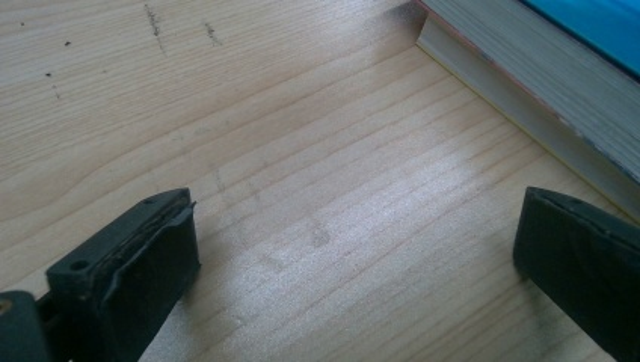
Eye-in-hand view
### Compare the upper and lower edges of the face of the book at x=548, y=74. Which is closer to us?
The upper edge

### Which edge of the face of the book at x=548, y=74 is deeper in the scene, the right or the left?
The left edge

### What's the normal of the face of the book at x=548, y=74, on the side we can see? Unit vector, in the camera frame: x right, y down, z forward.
x=-0.83, y=0.46, z=-0.31

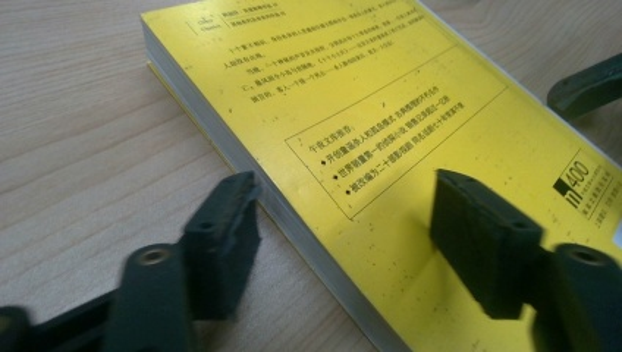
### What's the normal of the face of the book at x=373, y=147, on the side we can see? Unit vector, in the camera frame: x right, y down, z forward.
x=0.27, y=-0.46, z=-0.84

